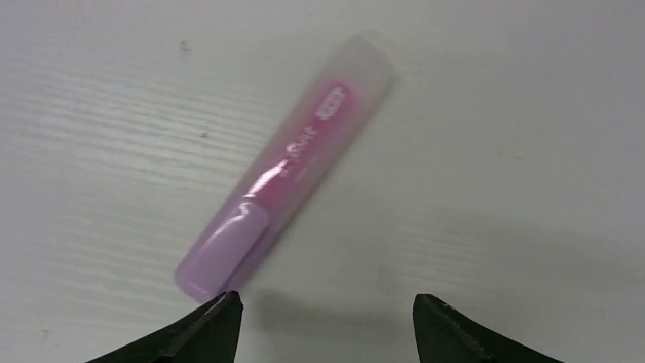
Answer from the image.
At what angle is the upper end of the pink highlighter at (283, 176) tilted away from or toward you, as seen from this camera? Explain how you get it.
Ends: upper (377, 50); lower (193, 298)
Axis, lower to upper (right, down, forward): x=0.60, y=-0.80, z=0.04
Result: 0 degrees
